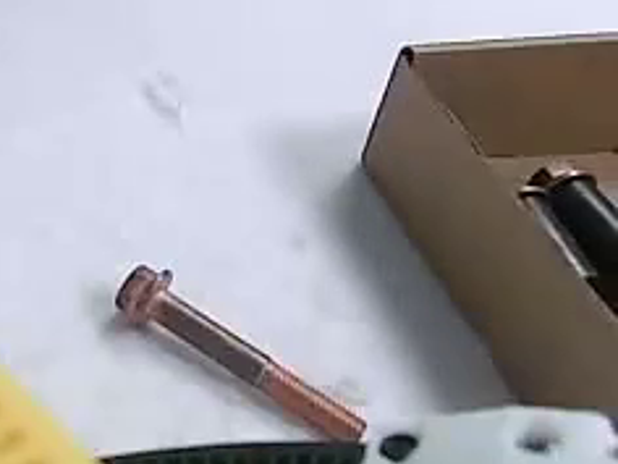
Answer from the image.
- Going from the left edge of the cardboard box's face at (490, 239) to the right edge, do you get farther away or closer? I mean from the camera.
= Closer.
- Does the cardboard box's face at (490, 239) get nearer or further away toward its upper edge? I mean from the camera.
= Nearer.
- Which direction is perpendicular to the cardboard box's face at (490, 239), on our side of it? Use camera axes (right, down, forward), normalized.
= (-0.88, 0.09, -0.46)
